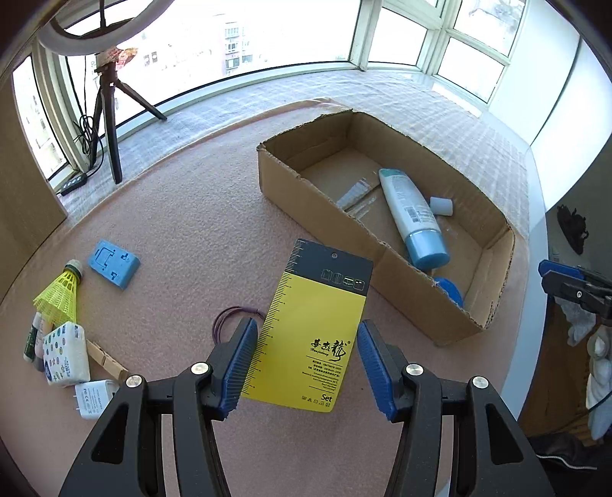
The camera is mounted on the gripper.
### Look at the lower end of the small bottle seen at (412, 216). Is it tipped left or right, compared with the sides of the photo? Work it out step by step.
Ends: lower (435, 268); upper (386, 166)
Result: Right.

